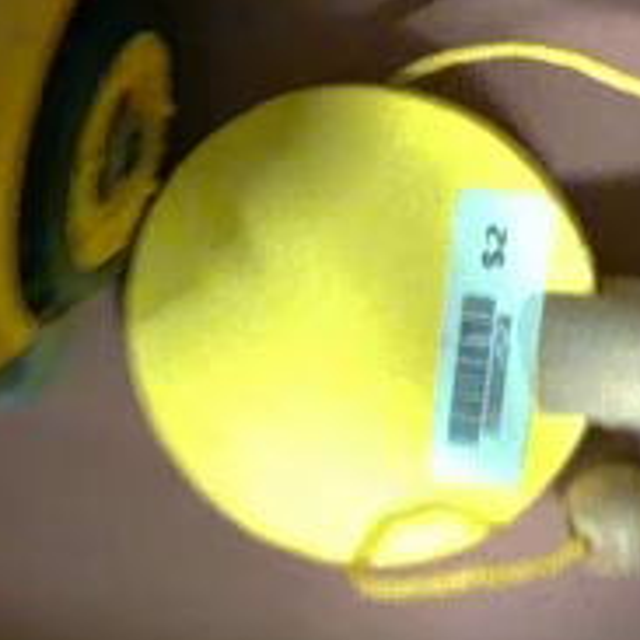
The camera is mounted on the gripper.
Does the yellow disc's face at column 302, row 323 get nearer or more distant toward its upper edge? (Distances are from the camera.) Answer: Nearer
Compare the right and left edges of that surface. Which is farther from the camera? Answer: Left
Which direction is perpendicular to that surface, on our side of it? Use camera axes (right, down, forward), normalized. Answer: (-0.21, 0.18, -0.96)
